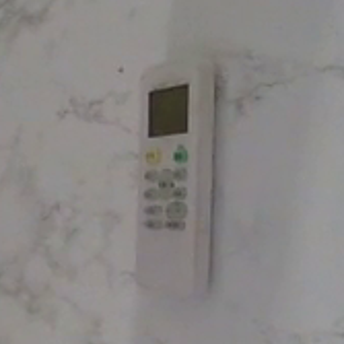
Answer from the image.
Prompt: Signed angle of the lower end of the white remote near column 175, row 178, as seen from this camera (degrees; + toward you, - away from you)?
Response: 3

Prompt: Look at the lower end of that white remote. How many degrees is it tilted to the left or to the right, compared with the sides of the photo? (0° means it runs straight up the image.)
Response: 2° to the left

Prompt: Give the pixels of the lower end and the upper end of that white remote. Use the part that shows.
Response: column 170, row 293 and column 179, row 60

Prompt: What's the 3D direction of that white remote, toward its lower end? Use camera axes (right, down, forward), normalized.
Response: [-0.03, 1.00, -0.06]

